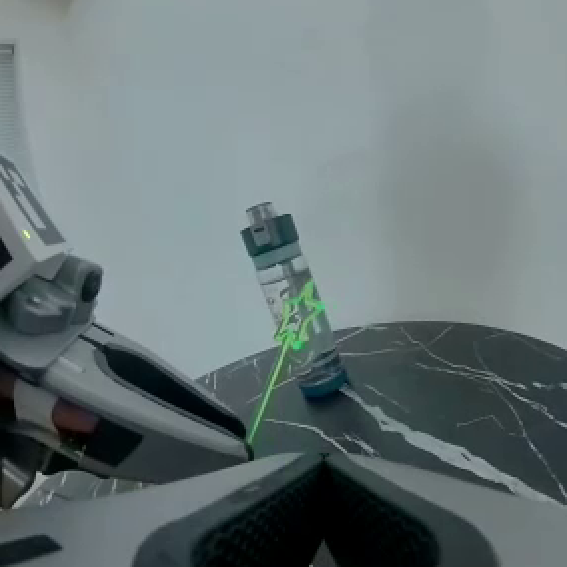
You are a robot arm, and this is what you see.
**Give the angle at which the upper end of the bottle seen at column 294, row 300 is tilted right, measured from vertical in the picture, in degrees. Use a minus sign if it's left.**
-21

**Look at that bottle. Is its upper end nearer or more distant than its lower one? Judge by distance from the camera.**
nearer

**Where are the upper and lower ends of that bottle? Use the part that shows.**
column 258, row 204 and column 331, row 394

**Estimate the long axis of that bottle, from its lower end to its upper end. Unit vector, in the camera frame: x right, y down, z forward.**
x=-0.36, y=-0.93, z=-0.11

